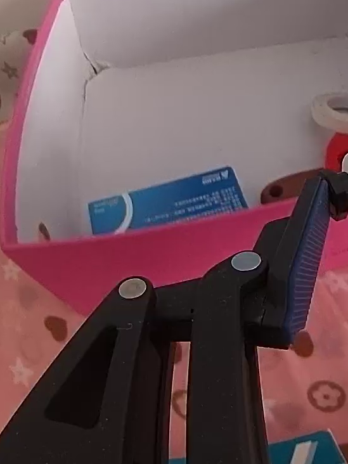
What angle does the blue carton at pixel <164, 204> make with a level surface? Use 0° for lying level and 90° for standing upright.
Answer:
1°
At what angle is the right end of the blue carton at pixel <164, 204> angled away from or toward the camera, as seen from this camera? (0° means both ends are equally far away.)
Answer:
4° toward the camera
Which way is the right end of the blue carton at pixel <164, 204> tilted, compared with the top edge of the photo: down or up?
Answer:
up
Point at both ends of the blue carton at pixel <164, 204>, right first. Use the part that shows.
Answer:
<241, 185> and <88, 220>
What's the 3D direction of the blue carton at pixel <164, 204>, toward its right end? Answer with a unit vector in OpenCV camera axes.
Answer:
[0.96, -0.26, -0.07]
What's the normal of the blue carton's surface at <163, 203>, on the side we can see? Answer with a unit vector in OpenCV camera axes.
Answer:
[-0.18, -0.42, -0.89]
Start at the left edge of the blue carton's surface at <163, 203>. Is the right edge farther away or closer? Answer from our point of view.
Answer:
closer
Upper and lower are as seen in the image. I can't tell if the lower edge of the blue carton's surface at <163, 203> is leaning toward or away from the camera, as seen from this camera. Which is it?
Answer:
toward the camera
